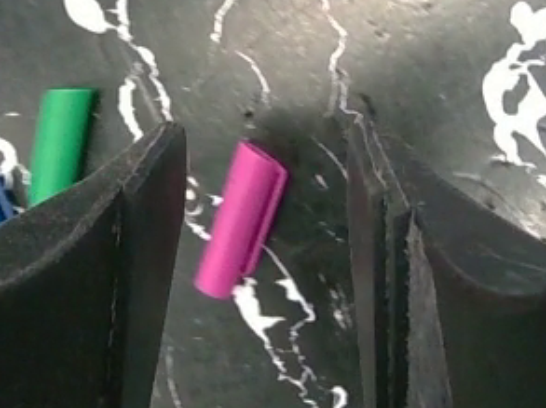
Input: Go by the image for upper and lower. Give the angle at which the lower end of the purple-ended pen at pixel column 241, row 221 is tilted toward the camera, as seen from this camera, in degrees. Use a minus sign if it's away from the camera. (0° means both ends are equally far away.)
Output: -17
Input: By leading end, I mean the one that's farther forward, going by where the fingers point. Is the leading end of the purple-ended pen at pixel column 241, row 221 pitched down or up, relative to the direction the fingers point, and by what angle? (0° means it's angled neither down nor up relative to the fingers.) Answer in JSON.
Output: {"direction": "up", "degrees": 43}
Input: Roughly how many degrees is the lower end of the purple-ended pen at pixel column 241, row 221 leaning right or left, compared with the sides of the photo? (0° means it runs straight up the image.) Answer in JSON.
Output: {"direction": "left", "degrees": 20}
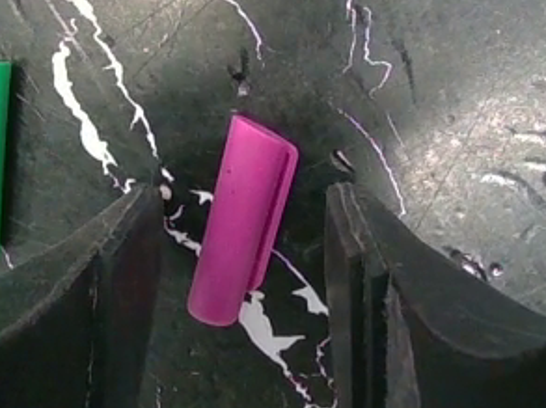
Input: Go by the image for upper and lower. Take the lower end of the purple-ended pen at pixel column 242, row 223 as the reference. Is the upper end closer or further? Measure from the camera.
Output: Closer
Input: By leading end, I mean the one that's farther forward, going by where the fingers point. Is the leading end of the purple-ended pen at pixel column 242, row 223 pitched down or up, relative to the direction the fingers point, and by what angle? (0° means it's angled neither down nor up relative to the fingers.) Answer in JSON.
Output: {"direction": "up", "degrees": 50}
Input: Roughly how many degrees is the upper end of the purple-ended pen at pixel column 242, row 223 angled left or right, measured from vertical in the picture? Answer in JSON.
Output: {"direction": "right", "degrees": 16}
